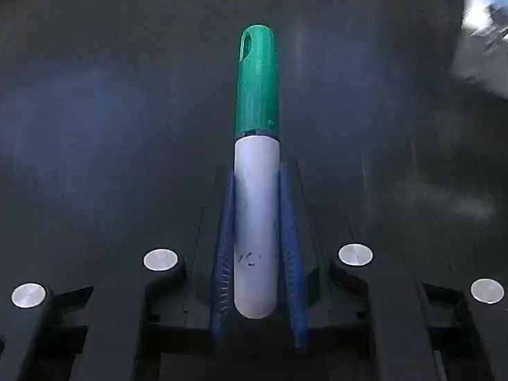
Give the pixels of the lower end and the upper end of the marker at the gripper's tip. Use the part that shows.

<255, 318> and <259, 25>

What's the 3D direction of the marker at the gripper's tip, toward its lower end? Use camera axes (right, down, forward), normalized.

[-0.02, 0.95, -0.32]

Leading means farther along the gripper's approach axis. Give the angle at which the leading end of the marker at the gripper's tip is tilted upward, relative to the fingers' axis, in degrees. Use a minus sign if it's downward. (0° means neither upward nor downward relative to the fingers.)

40

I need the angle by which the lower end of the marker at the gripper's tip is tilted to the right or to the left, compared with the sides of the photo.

1° to the left

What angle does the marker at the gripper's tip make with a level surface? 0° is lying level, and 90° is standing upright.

2°

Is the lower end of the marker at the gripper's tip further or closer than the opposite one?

closer

